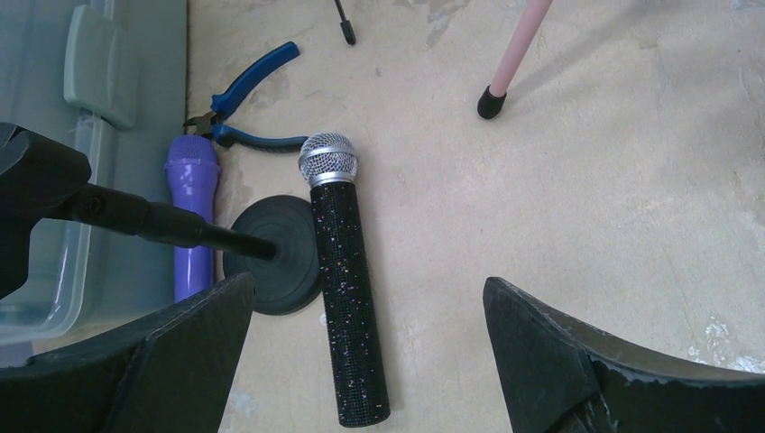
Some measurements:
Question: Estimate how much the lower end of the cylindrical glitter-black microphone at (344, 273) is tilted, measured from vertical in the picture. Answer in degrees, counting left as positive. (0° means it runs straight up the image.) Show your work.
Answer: Ends: lower (365, 425); upper (325, 132)
Result: -8

